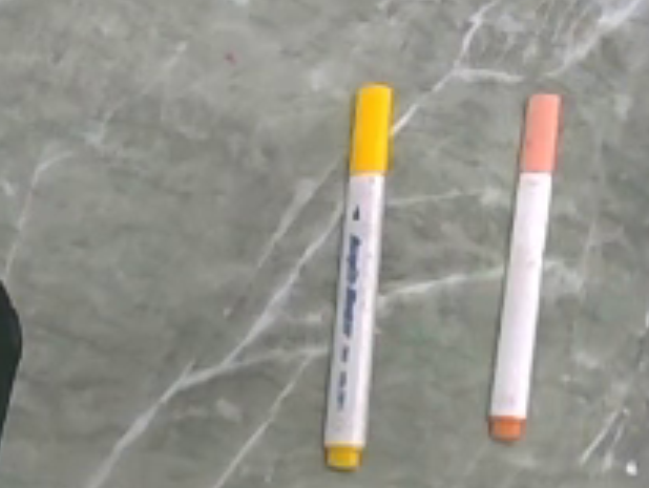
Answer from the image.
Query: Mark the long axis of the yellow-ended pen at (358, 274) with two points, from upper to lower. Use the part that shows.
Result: (374, 85) and (342, 468)
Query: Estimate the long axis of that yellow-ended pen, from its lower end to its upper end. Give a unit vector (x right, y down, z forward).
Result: [0.09, -0.98, 0.18]
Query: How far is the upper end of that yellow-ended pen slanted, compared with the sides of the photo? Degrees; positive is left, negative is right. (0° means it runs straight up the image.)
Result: -5
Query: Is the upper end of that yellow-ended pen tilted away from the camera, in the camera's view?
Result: yep
